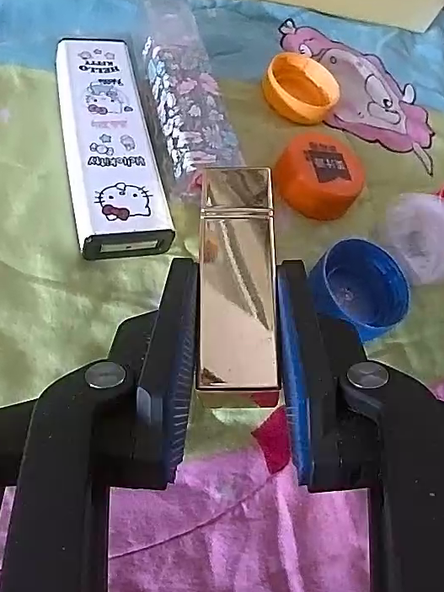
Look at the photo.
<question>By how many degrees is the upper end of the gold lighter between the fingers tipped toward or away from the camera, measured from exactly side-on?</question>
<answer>29° away from the camera</answer>
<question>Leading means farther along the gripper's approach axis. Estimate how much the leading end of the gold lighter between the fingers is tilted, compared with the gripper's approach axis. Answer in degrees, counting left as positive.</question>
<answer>0</answer>
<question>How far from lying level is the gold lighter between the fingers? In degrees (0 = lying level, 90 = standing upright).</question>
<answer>0°</answer>
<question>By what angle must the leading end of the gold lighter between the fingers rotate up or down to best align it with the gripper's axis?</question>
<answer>turn it 31° down</answer>
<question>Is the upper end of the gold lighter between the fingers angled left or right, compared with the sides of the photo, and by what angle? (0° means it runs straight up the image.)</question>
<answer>0°</answer>
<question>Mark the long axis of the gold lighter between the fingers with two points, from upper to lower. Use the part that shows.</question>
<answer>(x=236, y=167) and (x=236, y=405)</answer>
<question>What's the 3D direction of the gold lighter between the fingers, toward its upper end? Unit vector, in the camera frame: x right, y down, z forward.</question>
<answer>[0.02, -0.90, 0.44]</answer>
